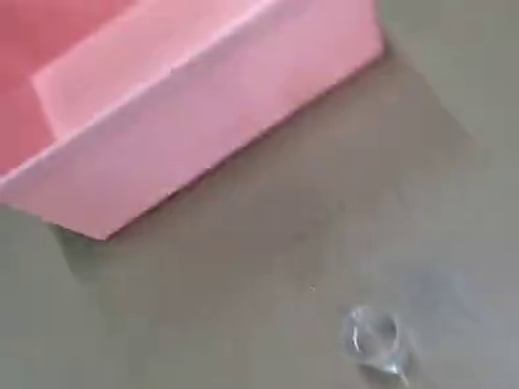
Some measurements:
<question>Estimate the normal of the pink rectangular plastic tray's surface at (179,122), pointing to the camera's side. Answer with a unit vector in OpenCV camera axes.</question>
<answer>x=0.40, y=0.73, z=-0.55</answer>
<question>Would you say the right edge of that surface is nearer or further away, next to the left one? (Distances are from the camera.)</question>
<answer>further away</answer>
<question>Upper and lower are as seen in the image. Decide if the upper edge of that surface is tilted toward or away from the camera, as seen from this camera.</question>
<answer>toward the camera</answer>
